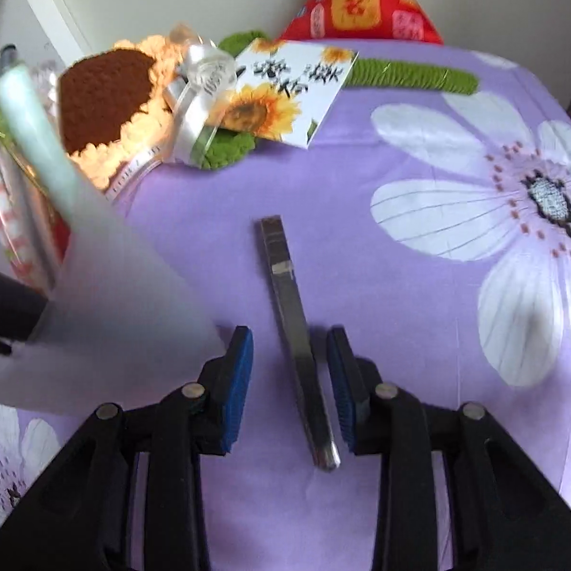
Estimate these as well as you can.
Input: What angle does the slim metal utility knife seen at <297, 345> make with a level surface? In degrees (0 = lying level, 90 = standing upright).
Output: 1 degree
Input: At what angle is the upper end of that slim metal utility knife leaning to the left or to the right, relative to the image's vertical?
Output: left by 13 degrees
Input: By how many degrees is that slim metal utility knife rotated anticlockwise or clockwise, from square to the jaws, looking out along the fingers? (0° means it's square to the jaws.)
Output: anticlockwise by 16 degrees
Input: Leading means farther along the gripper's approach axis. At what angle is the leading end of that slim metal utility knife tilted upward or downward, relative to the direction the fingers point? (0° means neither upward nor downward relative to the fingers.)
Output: up by 50 degrees
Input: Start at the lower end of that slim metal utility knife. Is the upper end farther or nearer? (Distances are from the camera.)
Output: farther
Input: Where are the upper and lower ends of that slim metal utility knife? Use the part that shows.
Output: <268, 216> and <327, 471>
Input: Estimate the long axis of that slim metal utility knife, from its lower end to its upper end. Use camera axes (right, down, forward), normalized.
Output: (-0.21, -0.92, 0.33)
